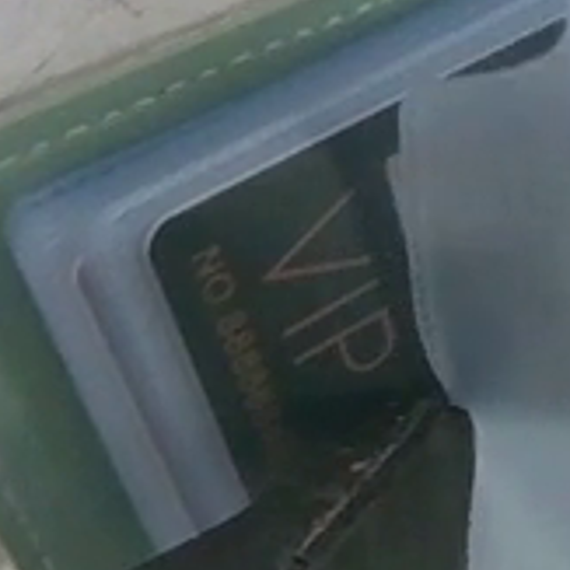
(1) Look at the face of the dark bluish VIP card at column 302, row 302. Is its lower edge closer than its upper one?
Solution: Nope.
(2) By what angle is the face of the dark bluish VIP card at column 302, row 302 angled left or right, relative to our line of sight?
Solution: 27° right.
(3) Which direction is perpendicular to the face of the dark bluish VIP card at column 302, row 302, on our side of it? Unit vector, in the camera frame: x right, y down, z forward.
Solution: [0.40, 0.41, -0.82]
